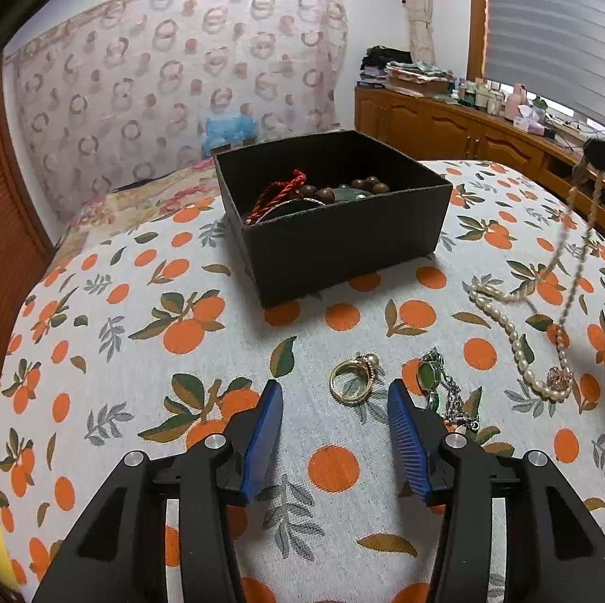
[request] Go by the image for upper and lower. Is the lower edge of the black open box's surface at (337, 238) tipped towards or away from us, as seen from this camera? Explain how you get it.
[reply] Normal (right, down, forward): x=0.38, y=0.69, z=-0.62
Result: Away.
